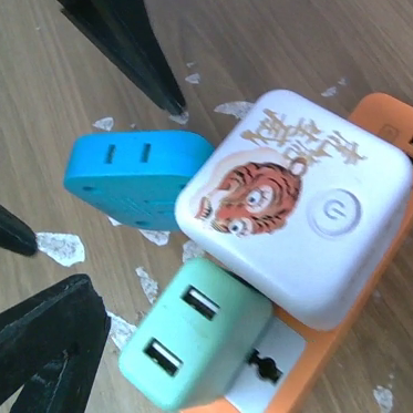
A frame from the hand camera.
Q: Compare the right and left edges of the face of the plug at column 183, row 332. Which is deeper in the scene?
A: Left.
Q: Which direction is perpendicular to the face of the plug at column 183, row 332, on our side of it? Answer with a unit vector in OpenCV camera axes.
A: (-0.30, -0.31, -0.90)
